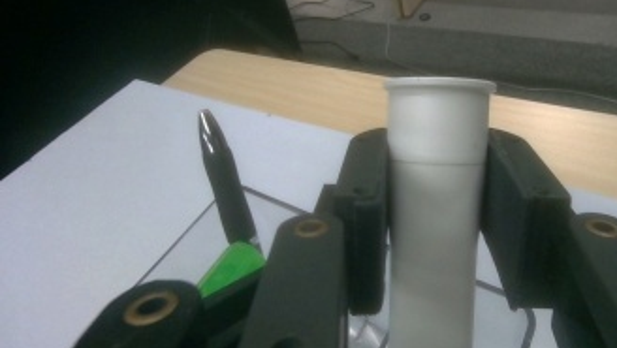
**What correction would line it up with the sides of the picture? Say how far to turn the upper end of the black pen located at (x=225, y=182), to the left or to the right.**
Turn it to the right by 17°.

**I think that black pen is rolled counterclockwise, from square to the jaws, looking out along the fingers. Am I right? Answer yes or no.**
Yes.

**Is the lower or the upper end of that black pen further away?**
The lower end.

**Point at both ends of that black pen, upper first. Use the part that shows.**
(x=202, y=111) and (x=247, y=253)

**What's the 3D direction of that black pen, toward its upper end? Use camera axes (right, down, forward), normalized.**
[-0.23, -0.91, -0.34]

